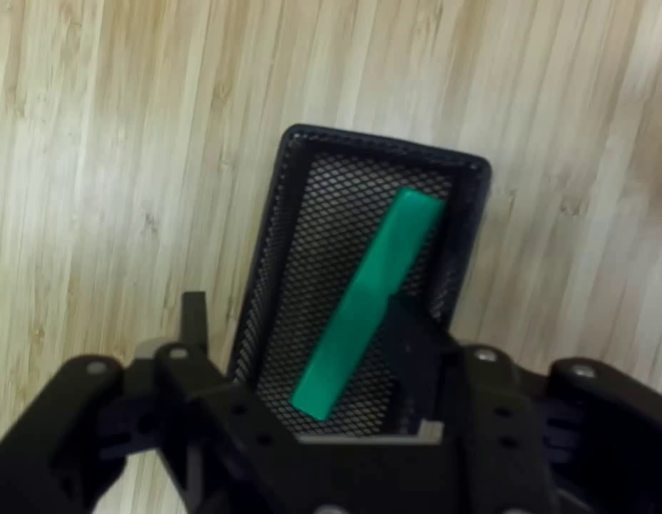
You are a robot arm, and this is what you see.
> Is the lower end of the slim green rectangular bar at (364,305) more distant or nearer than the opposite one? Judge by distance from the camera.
More distant.
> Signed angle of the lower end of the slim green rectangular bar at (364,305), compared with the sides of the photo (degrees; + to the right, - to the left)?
-28
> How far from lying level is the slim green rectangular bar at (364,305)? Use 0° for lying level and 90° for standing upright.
2 degrees.
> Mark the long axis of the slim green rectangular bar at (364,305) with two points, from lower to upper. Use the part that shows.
(305,413) and (424,193)
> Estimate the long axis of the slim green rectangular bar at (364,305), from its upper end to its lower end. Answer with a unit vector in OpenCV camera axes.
[-0.44, 0.89, 0.10]
